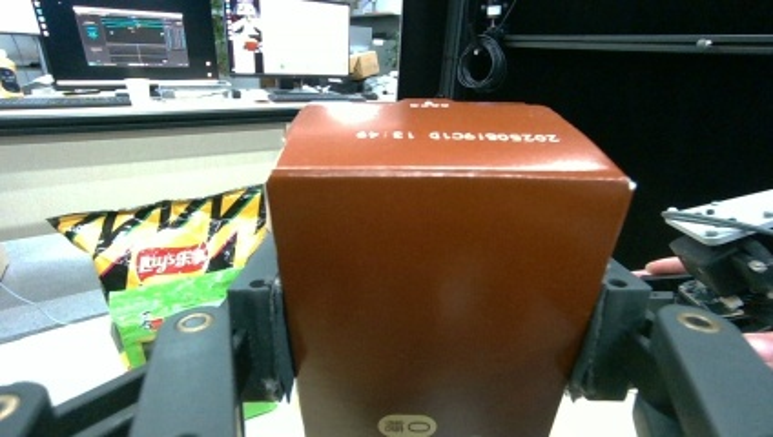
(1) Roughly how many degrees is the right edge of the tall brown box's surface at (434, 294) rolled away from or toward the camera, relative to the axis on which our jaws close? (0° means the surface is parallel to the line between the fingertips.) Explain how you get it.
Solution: Normal (right, down, forward): x=0.01, y=0.47, z=-0.88
Line between the fingertips: x=1.00, y=0.00, z=0.00
Result: 1 degree away
